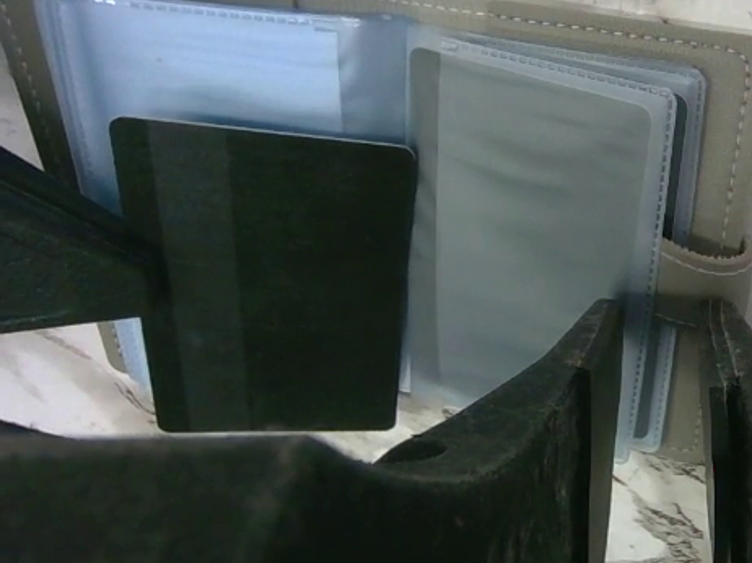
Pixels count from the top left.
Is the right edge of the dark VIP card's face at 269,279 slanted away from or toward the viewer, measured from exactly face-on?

toward

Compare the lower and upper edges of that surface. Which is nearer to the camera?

upper

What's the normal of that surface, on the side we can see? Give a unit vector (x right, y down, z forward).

[-0.12, 0.54, -0.83]

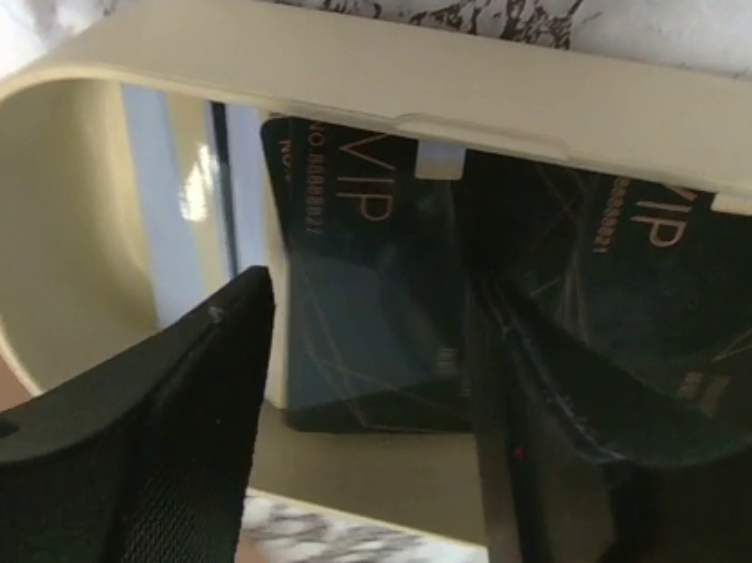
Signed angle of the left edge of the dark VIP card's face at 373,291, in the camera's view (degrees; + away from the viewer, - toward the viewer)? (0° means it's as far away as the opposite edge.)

7

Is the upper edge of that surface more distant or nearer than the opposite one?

nearer

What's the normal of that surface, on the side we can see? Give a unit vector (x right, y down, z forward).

[-0.09, 0.61, -0.79]

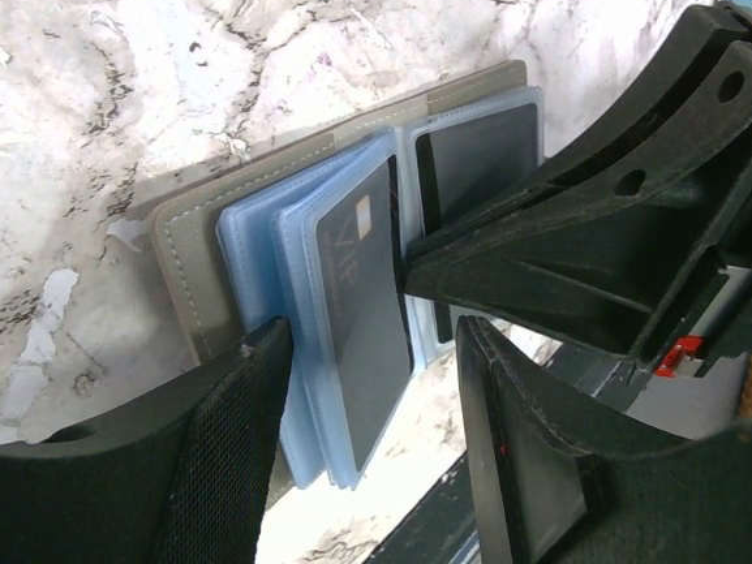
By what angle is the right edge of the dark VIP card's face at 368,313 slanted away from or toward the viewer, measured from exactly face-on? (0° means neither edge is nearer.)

away by 61°

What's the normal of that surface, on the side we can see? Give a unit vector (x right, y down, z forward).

[0.87, 0.14, -0.48]

